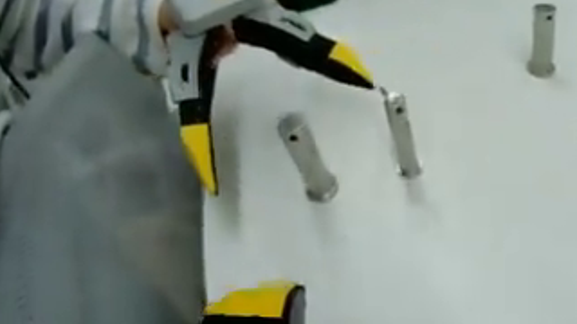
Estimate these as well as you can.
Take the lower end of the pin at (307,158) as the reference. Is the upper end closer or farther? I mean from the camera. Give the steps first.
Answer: Ends: upper (287,115); lower (328,200)
Axis, lower to upper (right, down, forward): x=-0.36, y=-0.67, z=-0.65
Result: Closer.
